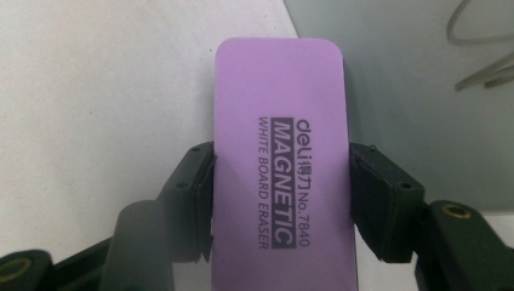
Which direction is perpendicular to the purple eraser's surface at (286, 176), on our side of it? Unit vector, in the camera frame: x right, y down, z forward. [0.03, -0.15, -0.99]
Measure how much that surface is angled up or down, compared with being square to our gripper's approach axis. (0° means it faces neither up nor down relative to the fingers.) Up by 27 deg
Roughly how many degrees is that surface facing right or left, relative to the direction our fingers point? Right by 1 deg
